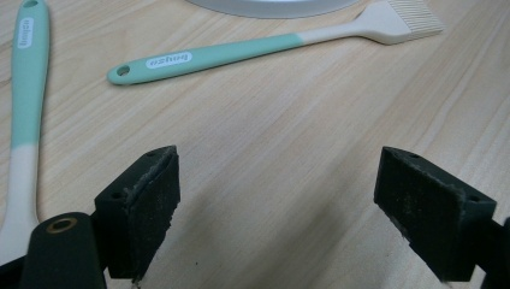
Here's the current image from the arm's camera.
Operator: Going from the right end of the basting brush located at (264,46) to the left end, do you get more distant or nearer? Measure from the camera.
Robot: Nearer
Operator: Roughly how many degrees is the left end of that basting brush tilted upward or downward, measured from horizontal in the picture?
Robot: Down by 11°
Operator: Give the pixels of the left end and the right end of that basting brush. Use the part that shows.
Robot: (107,77) and (443,12)
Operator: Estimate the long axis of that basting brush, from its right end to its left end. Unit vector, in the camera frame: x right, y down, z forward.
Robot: [-0.95, 0.25, -0.17]
